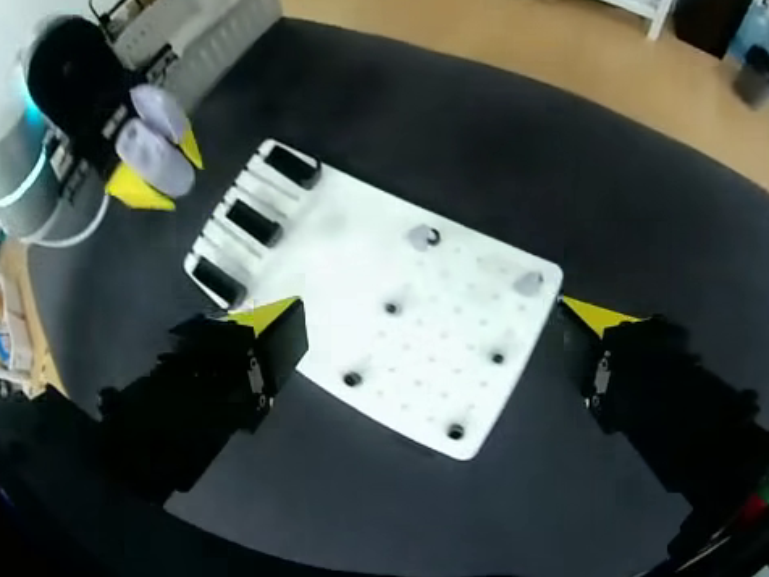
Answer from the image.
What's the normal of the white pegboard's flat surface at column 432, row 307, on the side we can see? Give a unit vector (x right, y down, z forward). [-0.22, -0.18, -0.96]
